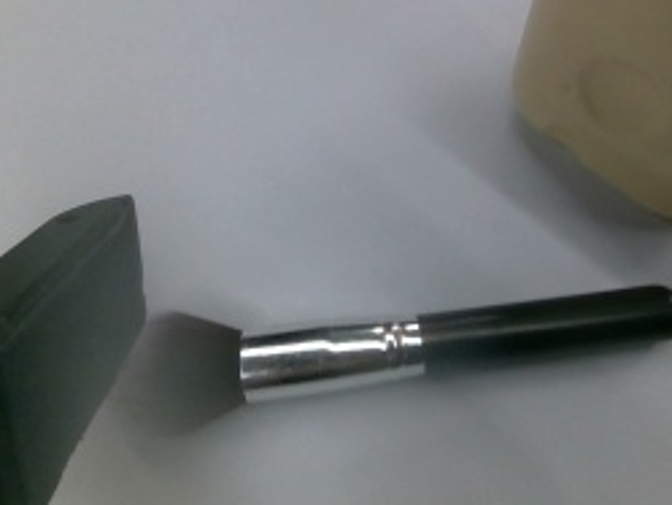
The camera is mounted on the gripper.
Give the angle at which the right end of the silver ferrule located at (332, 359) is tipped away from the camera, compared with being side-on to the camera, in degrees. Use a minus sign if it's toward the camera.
1
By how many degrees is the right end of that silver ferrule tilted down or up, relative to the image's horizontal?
9 degrees up
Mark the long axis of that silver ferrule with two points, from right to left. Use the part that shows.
(422, 345) and (240, 373)
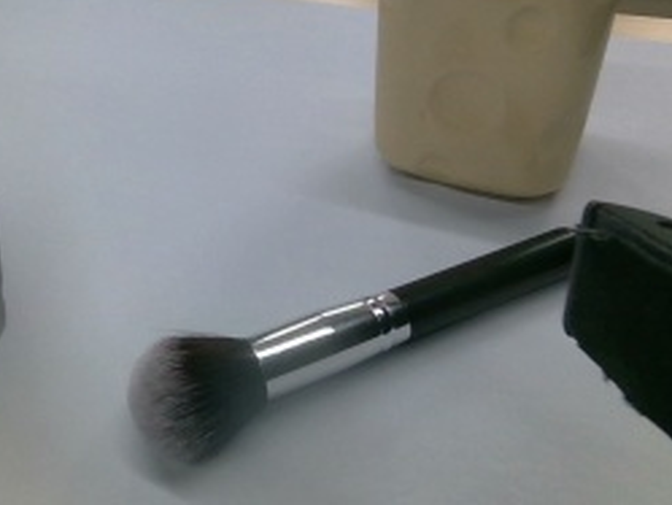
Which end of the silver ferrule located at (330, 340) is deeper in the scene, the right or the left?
Right
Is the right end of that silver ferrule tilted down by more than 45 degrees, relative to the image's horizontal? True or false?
False
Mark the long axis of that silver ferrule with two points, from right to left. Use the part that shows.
(403, 310) and (258, 370)
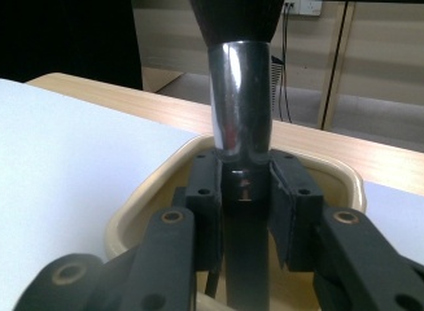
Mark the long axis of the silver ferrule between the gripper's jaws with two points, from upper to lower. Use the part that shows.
(239, 41) and (244, 200)
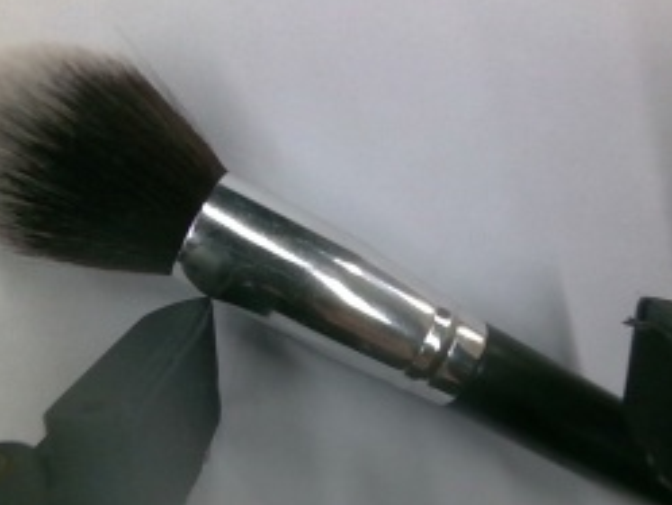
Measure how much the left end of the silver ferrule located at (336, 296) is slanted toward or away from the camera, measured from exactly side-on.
9 degrees toward
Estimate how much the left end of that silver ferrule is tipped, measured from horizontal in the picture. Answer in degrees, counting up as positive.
30
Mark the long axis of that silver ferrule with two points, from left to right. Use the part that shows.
(197, 216) and (472, 373)
